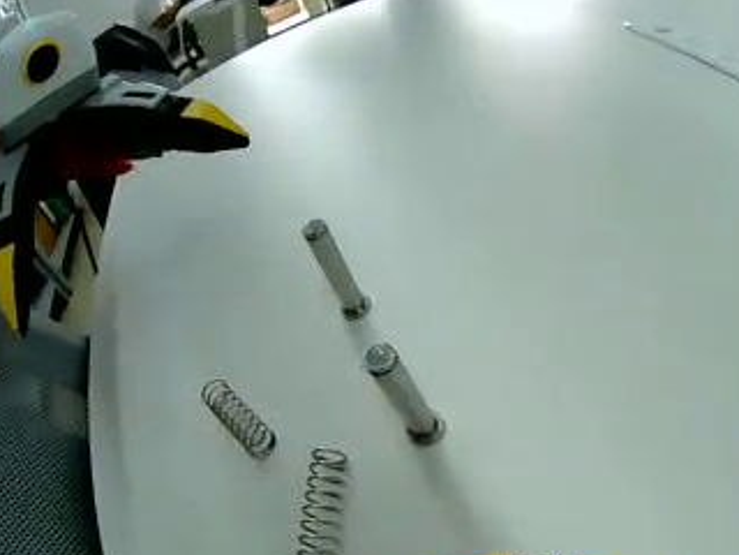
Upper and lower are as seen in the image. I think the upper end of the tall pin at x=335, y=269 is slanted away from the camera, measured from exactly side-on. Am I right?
no
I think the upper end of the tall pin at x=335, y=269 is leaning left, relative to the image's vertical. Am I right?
yes
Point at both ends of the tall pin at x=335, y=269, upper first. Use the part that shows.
x=310, y=222 and x=362, y=315
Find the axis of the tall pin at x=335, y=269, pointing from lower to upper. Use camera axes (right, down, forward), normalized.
x=-0.33, y=-0.64, z=-0.69
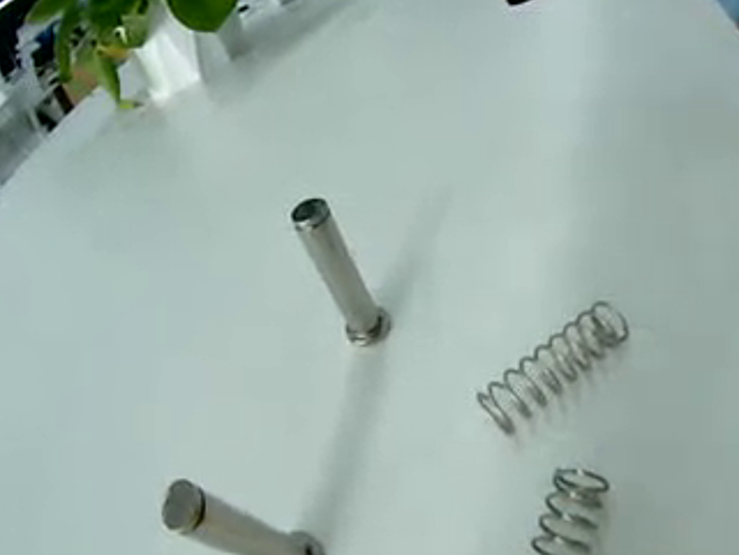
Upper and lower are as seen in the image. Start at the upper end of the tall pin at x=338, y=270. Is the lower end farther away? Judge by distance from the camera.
yes
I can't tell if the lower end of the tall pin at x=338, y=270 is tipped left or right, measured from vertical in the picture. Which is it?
right
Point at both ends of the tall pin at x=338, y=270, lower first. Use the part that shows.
x=373, y=340 and x=304, y=199
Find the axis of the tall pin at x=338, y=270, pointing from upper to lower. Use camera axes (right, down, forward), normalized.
x=0.30, y=0.66, z=0.69
